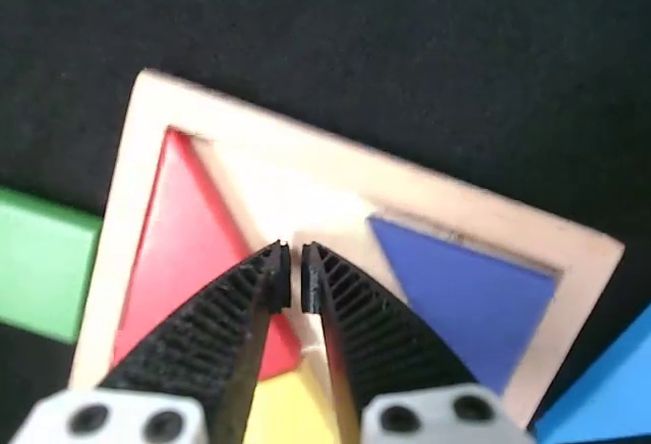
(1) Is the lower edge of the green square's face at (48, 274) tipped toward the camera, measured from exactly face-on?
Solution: No.
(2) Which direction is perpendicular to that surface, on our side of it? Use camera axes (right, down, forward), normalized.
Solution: x=-0.04, y=0.30, z=-0.95
